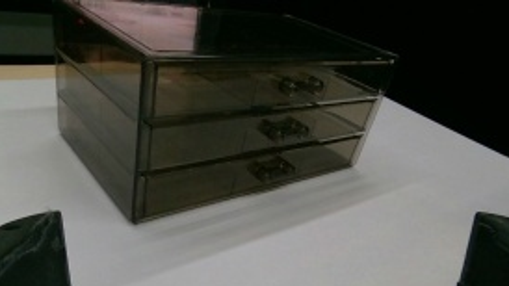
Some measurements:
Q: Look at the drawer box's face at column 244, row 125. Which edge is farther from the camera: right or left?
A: the right edge
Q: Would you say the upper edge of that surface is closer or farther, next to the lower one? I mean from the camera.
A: closer
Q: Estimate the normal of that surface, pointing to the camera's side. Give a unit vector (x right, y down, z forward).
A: x=0.64, y=0.45, z=-0.62
